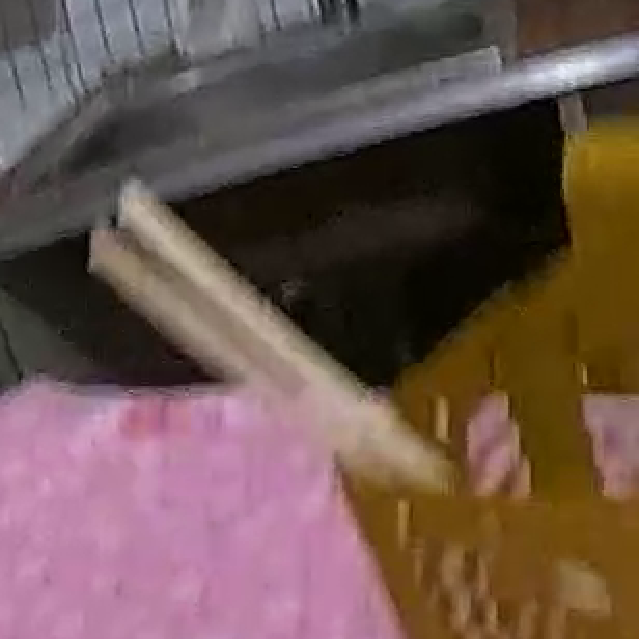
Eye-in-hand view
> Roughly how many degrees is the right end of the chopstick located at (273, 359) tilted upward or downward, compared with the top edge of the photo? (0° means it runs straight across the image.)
38° down.
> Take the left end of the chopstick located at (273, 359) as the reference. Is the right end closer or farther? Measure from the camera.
Farther.
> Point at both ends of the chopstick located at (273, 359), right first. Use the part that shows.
(451, 491) and (103, 218)
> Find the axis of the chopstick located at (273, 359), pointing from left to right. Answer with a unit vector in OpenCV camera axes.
(0.78, 0.58, 0.23)
